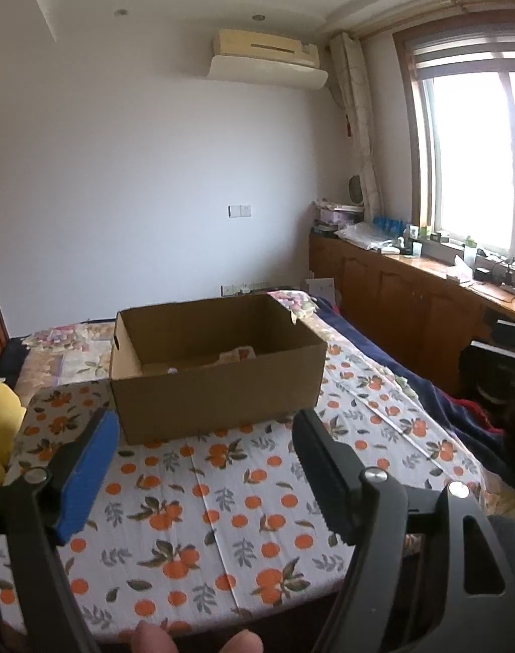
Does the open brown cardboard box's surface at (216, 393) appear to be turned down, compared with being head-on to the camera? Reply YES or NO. YES
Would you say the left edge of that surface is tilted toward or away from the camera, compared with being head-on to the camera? Toward the camera
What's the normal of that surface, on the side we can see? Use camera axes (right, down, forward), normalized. [0.36, 0.44, -0.82]
